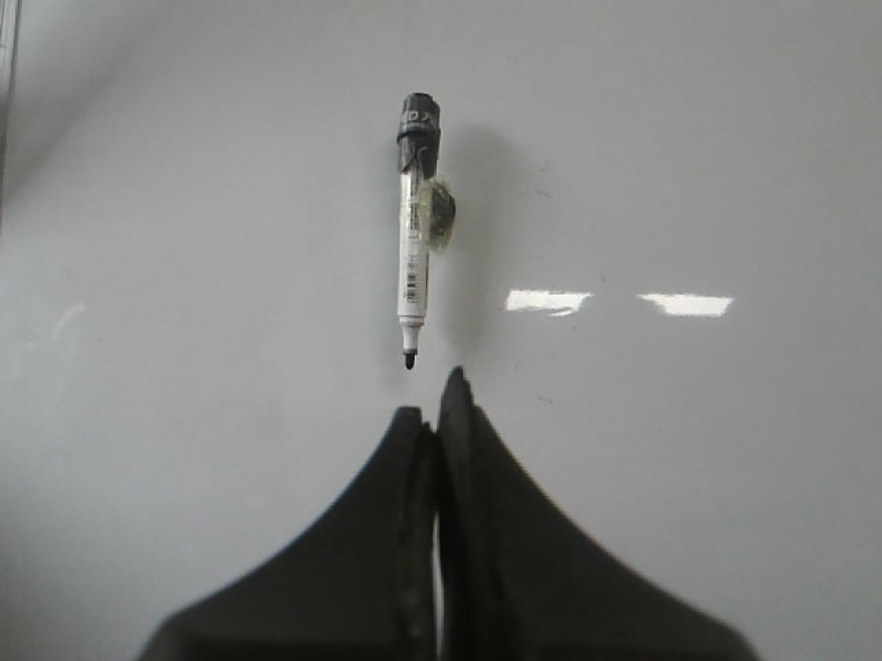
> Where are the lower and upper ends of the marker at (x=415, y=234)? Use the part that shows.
(x=410, y=369) and (x=420, y=93)
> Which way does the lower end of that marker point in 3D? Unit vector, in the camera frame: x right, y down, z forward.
[-0.04, 0.97, 0.22]
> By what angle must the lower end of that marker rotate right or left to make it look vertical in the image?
turn it right by 2°
